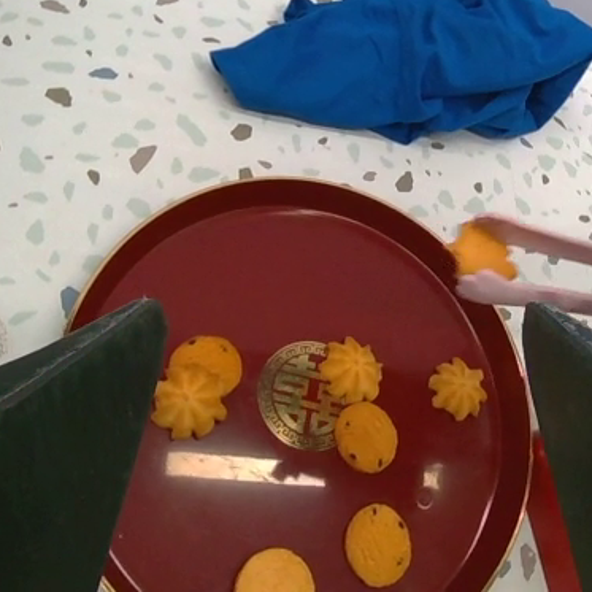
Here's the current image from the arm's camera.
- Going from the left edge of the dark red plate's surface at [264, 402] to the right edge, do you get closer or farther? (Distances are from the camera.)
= farther
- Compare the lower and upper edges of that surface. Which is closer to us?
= the lower edge
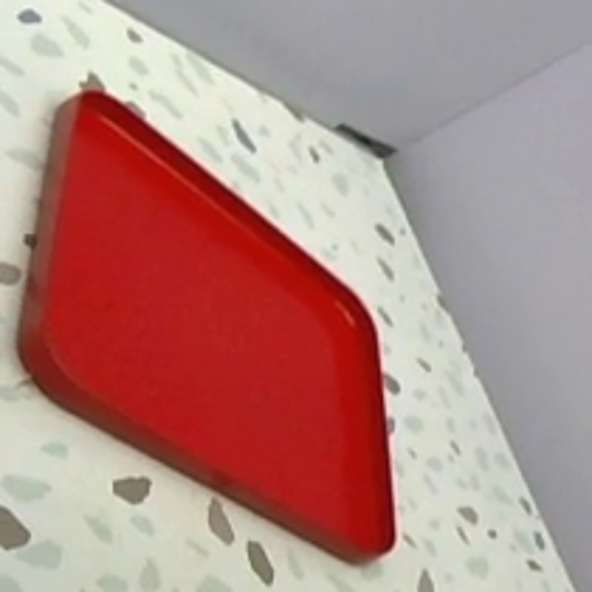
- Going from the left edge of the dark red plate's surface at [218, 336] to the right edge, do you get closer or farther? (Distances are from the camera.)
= farther
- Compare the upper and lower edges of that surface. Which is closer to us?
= the lower edge
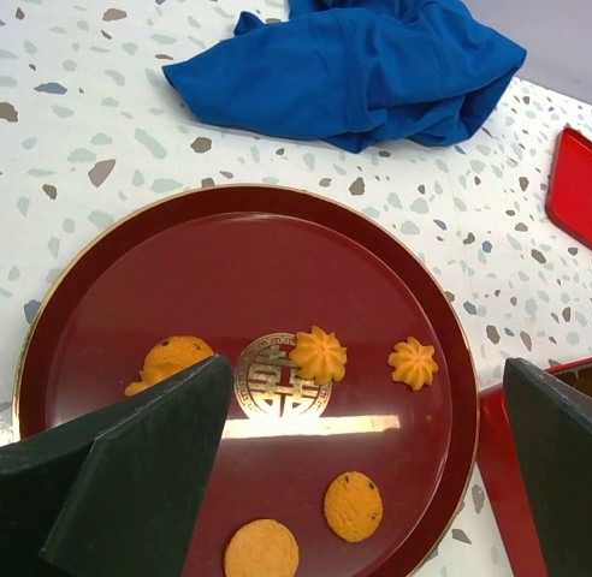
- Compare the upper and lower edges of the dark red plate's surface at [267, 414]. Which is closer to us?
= the lower edge
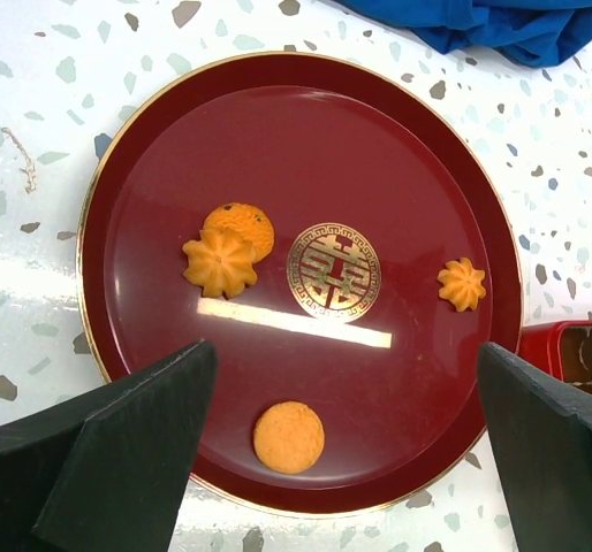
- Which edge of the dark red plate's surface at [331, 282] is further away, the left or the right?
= the right edge
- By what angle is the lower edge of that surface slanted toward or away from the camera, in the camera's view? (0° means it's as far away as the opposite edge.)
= toward the camera by 12 degrees
